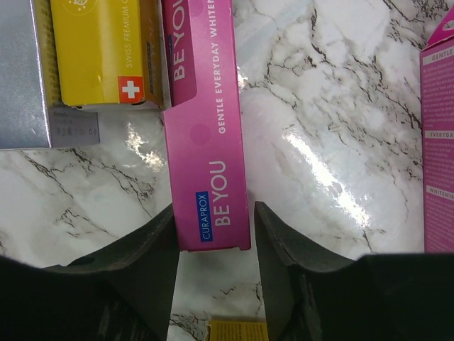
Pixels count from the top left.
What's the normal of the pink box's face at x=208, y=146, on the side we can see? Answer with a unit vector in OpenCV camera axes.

(-0.04, 0.15, -0.99)

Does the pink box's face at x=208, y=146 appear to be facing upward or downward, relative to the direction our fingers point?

up

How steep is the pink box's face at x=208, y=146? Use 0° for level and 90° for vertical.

2 degrees

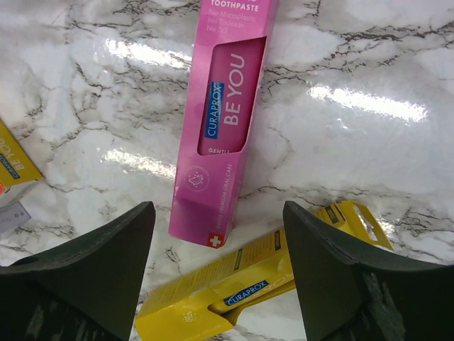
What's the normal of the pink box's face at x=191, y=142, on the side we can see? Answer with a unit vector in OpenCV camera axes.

(-0.14, 0.20, -0.97)

